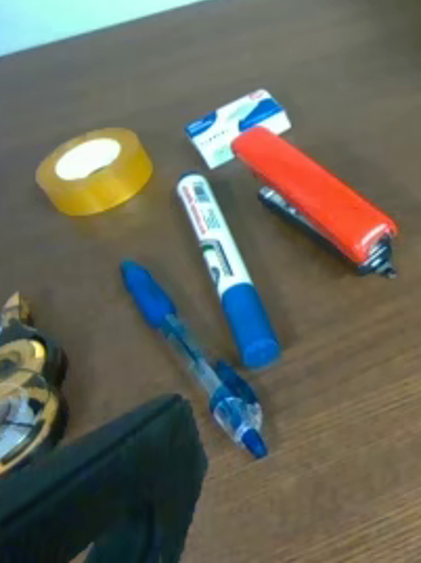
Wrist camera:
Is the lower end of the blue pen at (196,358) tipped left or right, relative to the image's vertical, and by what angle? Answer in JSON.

{"direction": "right", "degrees": 38}

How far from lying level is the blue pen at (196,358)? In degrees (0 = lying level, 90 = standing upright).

1 deg.

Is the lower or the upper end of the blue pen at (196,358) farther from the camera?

Upper.

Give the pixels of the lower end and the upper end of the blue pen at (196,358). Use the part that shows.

(269,451) and (121,262)

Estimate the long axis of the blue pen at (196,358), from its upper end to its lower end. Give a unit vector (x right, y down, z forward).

(0.42, 0.51, -0.75)

